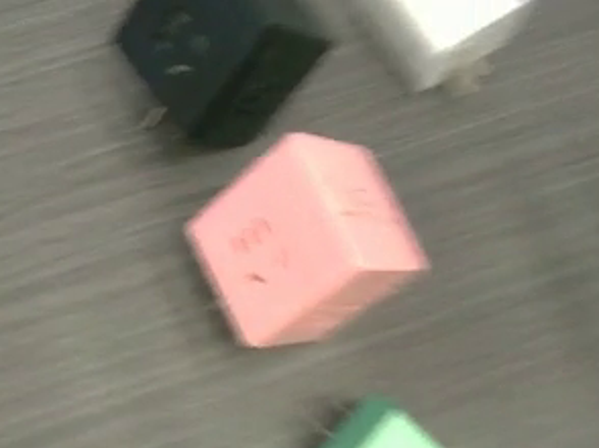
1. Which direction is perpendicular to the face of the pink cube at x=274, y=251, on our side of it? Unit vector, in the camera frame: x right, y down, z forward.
[-0.52, -0.04, -0.85]
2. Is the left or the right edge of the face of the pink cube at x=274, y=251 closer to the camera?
the right edge
